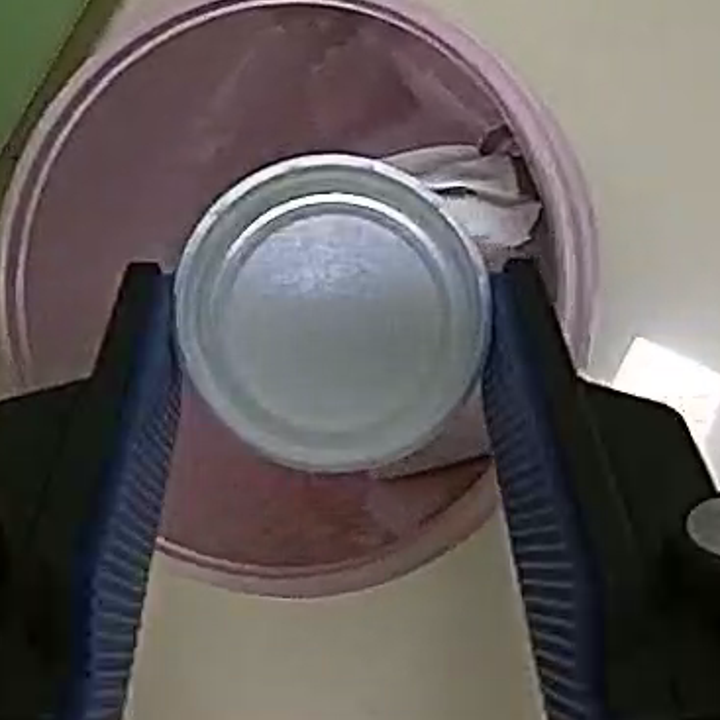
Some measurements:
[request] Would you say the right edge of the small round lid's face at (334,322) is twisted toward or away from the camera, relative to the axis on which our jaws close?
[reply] Toward the camera.
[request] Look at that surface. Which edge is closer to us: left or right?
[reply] The right edge.
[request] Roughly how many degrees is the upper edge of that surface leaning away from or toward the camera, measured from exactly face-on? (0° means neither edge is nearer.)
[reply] 6 deg toward the camera.
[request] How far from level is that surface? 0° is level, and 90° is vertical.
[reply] 11 deg.
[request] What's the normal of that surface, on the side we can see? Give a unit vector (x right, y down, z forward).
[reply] (-0.14, 0.13, -0.98)
